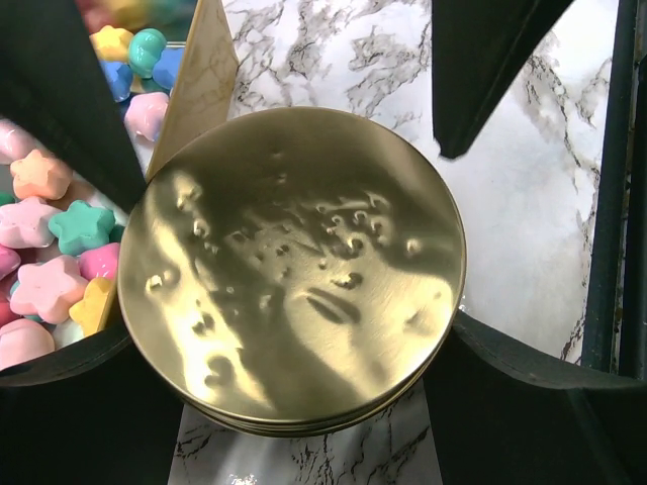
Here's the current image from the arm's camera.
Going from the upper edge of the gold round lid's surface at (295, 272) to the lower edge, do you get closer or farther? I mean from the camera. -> Closer.
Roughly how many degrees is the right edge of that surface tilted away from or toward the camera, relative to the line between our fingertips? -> 1° toward.
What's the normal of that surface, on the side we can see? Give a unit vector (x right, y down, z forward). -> x=-0.03, y=-0.42, z=-0.91
